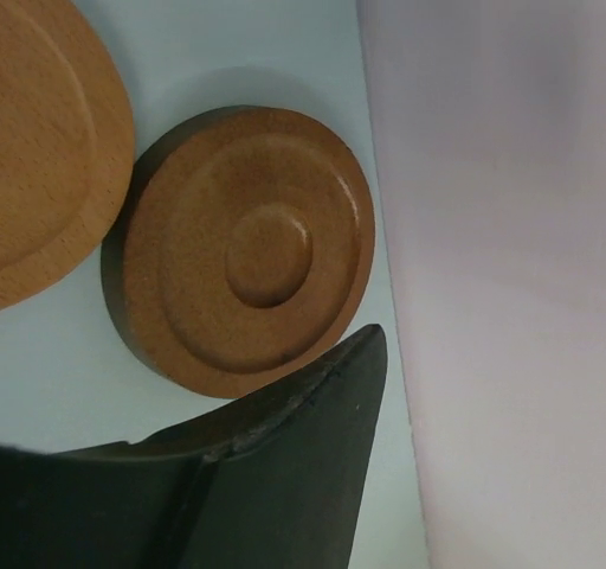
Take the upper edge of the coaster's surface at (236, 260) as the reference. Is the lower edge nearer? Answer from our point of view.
no
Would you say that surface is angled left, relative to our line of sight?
no
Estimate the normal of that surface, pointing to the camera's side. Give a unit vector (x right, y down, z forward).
(0.66, 0.21, -0.72)
